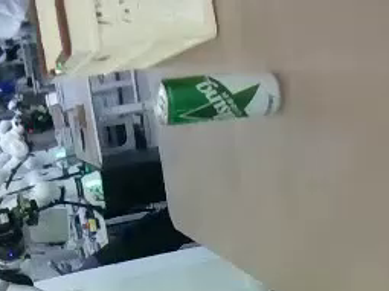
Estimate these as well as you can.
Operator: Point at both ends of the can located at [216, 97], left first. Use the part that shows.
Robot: [154, 102] and [279, 95]
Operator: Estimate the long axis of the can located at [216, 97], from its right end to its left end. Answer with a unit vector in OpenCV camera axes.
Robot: (-0.94, 0.09, -0.33)
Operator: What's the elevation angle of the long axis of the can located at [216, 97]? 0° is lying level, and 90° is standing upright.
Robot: 87°
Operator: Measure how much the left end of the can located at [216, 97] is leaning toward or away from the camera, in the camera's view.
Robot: toward the camera by 22°
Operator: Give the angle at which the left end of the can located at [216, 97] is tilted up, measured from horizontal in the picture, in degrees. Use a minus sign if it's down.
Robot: -3
